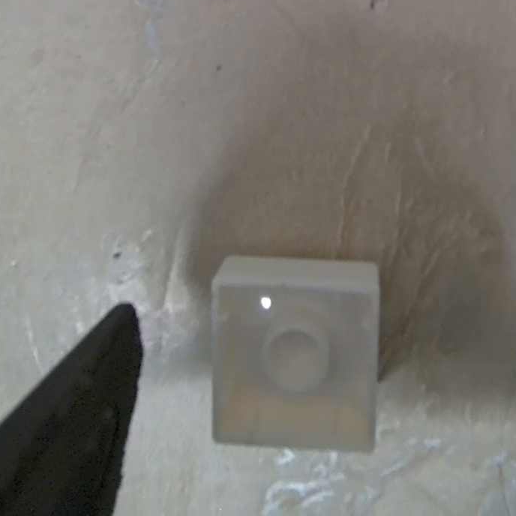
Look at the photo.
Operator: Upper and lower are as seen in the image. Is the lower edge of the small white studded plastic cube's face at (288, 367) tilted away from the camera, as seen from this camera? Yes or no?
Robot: yes
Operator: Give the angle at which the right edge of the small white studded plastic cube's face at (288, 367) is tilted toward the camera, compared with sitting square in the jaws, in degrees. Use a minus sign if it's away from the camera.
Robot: 7
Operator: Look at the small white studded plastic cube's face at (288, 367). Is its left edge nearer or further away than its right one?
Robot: further away
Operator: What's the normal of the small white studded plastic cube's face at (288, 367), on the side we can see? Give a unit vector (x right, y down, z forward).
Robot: x=-0.24, y=0.46, z=-0.86
